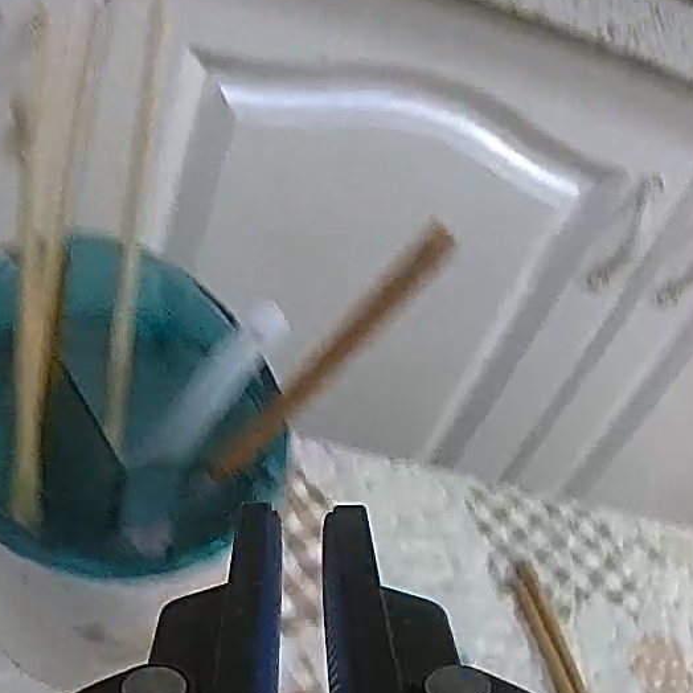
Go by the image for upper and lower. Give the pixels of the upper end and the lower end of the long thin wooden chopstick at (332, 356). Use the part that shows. (449, 231) and (214, 480)
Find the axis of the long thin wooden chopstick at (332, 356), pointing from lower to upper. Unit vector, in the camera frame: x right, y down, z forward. [0.68, -0.72, -0.09]
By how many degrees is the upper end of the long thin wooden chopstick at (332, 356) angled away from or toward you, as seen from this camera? toward by 7 deg
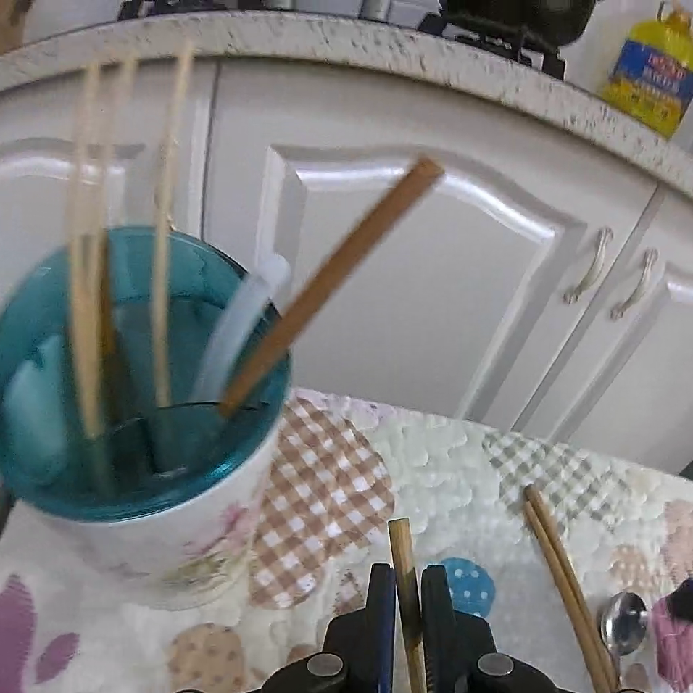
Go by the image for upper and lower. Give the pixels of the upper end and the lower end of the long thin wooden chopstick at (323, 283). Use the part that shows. (437, 163) and (223, 415)
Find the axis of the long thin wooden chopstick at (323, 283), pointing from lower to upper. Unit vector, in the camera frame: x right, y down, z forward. [0.64, -0.76, -0.13]
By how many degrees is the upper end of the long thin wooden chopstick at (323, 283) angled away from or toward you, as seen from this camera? toward by 3 deg
